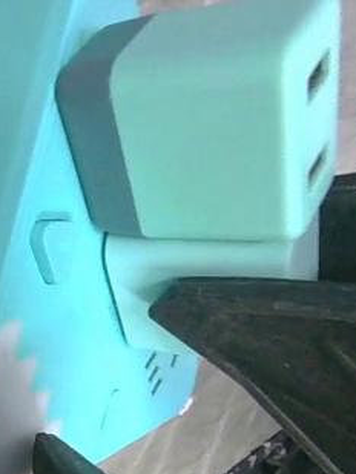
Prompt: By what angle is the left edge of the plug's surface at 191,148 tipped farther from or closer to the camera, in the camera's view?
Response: Farther from the camera by 19°.

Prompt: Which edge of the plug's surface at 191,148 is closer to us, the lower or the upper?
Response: The upper edge.

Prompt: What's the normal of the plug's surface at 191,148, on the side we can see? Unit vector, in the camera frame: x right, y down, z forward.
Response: (-0.31, 0.59, -0.75)

